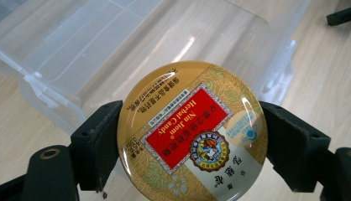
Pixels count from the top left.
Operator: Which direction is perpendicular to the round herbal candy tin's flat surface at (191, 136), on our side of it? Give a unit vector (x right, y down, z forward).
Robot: x=0.04, y=-0.16, z=-0.99
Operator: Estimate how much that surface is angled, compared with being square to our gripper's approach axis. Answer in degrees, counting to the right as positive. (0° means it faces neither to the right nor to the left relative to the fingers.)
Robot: 2
